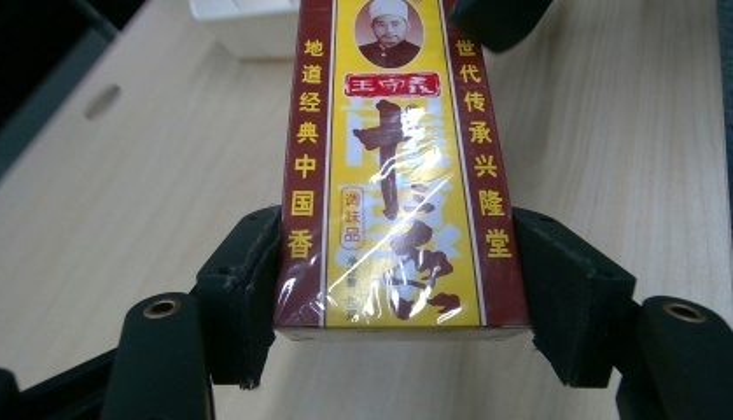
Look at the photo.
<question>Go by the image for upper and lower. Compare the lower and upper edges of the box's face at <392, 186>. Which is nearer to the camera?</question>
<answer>lower</answer>
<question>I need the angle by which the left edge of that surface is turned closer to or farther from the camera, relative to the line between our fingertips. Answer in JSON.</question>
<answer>{"direction": "none", "degrees": 0}</answer>
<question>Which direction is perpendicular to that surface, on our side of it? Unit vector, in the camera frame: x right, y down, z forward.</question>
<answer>[0.00, -0.41, -0.91]</answer>
